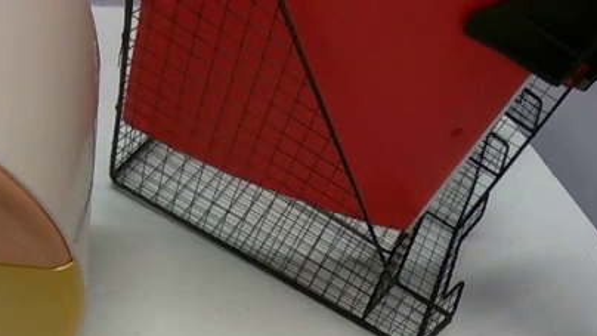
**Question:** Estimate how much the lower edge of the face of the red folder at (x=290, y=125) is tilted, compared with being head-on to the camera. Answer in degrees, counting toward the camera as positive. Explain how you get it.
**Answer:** Normal (right, down, forward): x=-0.08, y=0.68, z=-0.73
Result: -39

